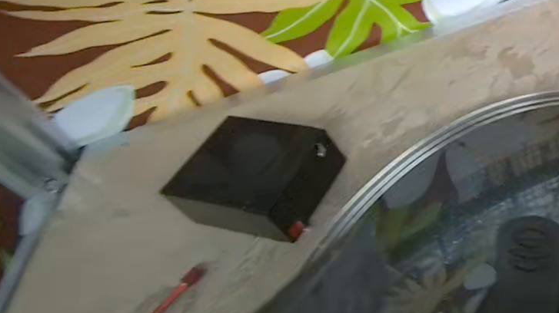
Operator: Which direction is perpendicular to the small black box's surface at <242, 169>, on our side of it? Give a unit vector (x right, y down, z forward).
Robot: [-0.49, -0.54, -0.68]
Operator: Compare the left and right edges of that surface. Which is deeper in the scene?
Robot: Left
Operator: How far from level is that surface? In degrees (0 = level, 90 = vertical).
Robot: 4 degrees
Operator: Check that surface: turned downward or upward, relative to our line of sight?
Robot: Up
